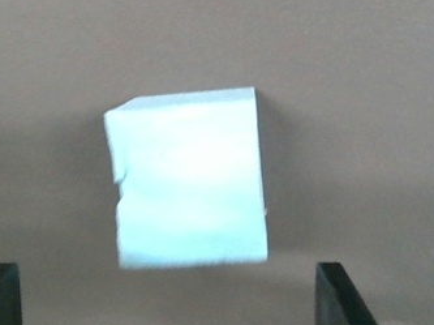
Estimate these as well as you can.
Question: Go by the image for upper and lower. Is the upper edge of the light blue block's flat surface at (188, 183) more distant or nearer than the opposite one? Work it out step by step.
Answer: Normal (right, down, forward): (-0.03, 0.14, -0.99)
Result: Nearer

